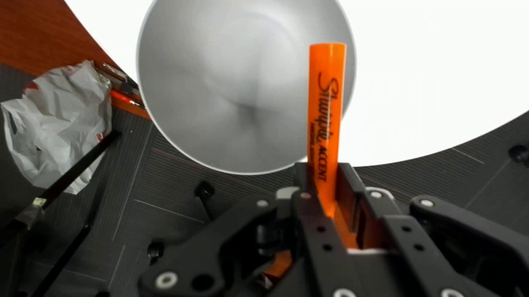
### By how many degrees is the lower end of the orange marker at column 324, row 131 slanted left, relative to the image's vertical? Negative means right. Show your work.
Ends: lower column 323, row 217; upper column 325, row 43
Result: 1

